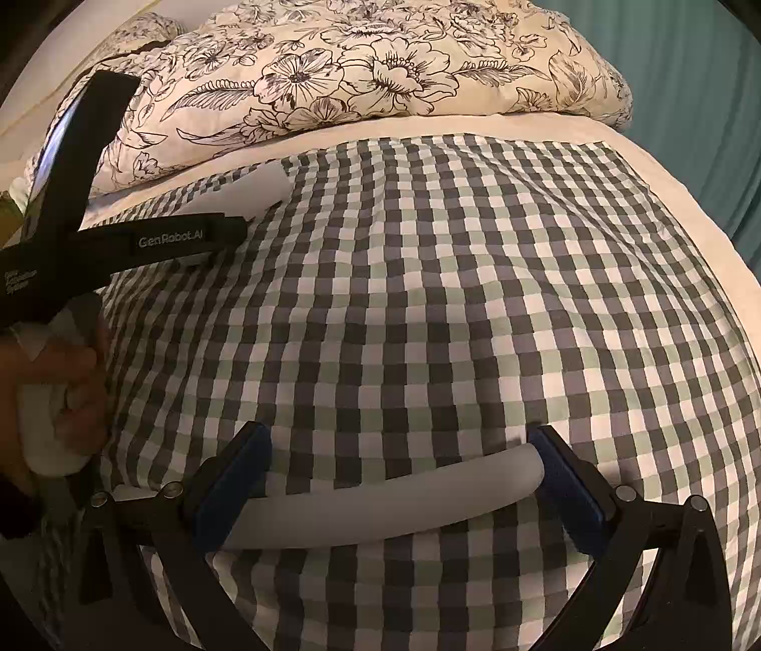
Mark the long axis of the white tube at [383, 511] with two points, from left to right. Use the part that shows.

[219, 528] and [541, 462]

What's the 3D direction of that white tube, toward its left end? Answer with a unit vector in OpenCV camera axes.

[-0.97, 0.24, 0.00]

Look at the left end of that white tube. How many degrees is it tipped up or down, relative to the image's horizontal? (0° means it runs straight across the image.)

Down by 12°

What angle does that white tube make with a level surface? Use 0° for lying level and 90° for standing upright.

1°

